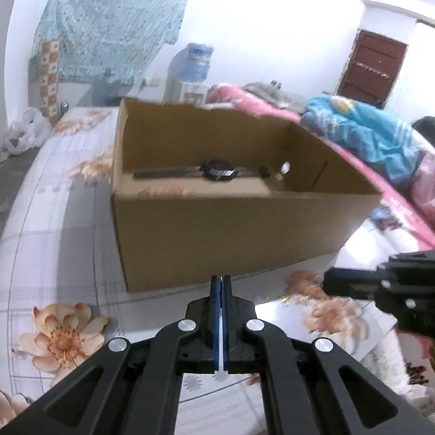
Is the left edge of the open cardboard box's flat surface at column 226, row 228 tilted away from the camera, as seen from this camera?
No

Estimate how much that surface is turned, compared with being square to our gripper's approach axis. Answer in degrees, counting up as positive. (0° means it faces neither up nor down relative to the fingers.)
-36

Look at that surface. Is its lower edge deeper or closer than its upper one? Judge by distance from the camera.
Deeper

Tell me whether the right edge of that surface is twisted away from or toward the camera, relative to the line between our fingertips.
Away

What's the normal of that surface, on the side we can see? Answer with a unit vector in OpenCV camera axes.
(0.32, 0.70, -0.63)

